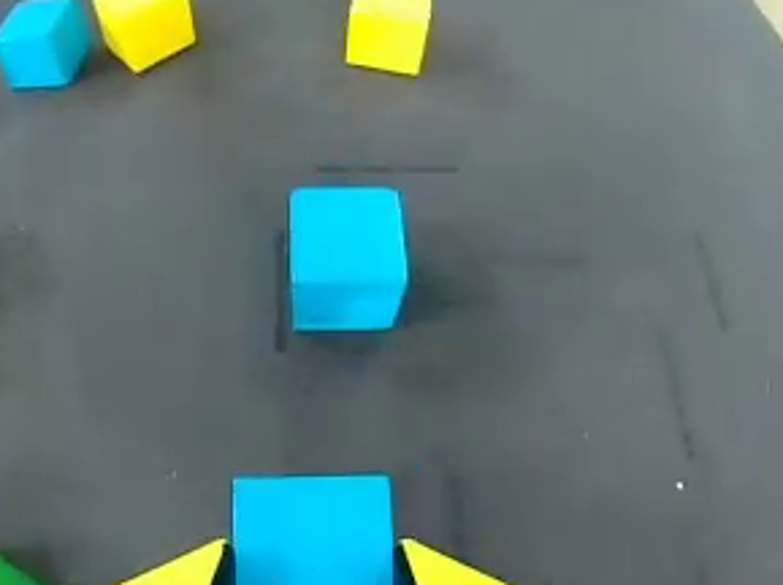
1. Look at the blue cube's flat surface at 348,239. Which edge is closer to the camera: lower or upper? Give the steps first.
Normal (right, down, forward): (0.14, -0.42, -0.89)
Result: lower
